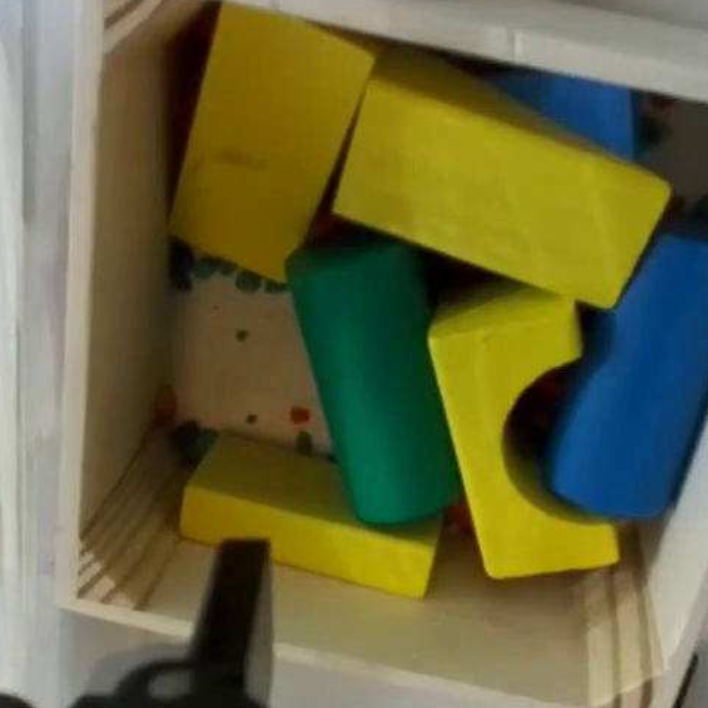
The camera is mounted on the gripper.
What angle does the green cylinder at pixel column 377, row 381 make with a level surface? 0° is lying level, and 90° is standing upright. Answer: 1°
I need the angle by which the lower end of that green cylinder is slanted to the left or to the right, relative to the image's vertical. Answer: 10° to the right
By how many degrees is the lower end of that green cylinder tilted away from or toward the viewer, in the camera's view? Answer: 21° away from the viewer
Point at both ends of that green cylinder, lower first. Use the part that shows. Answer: column 404, row 526 and column 351, row 233
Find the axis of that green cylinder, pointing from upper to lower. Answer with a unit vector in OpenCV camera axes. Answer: x=0.18, y=0.93, z=0.33
